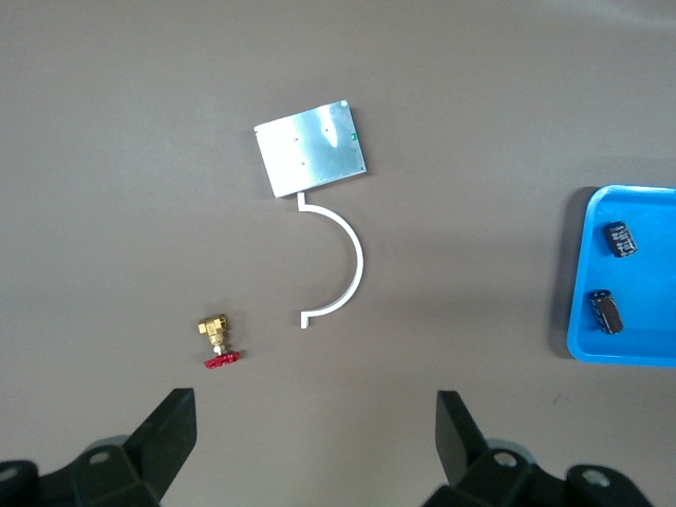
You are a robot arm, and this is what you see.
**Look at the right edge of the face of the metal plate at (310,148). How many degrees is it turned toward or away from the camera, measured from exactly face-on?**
4 degrees toward the camera.

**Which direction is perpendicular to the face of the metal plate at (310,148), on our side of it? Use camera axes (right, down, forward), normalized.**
[0.00, 0.14, -0.99]

